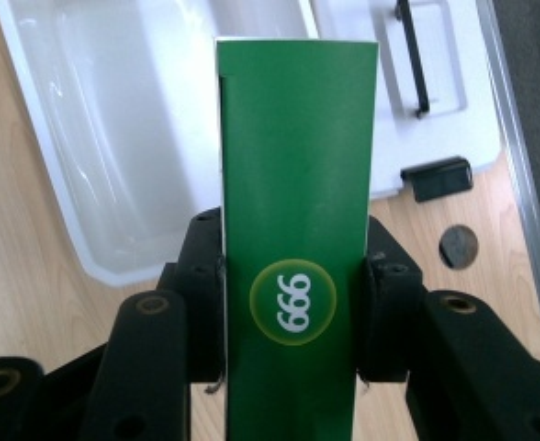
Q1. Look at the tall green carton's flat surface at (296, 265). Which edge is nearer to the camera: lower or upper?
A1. the upper edge

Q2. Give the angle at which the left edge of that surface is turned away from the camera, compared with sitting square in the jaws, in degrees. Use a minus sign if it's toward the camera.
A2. 0

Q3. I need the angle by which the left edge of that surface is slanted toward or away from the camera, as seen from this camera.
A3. 7 deg toward the camera

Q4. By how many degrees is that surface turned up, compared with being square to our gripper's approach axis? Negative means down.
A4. 7

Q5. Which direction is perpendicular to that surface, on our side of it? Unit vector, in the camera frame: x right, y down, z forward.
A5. (0.05, 0.19, -0.98)

